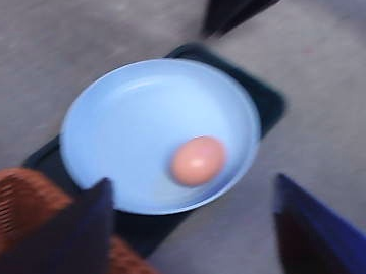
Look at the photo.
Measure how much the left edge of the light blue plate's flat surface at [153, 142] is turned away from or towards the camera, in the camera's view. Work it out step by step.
Normal (right, down, forward): [-0.01, -0.60, -0.80]
Result: 4° away from the camera
